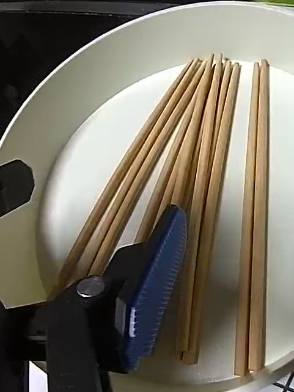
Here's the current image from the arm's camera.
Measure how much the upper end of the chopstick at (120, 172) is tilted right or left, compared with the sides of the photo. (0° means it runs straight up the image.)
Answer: 31 deg right
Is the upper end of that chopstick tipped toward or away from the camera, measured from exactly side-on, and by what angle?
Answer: 15 deg away
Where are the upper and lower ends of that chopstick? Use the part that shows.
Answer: (195, 58) and (55, 291)
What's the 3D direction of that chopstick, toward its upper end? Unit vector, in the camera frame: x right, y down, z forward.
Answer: x=0.49, y=-0.85, z=0.21
